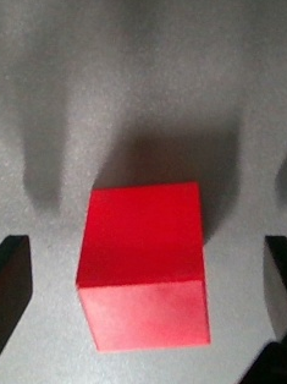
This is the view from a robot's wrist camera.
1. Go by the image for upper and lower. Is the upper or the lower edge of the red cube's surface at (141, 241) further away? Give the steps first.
Normal (right, down, forward): [-0.12, -0.72, -0.68]
Result: the upper edge
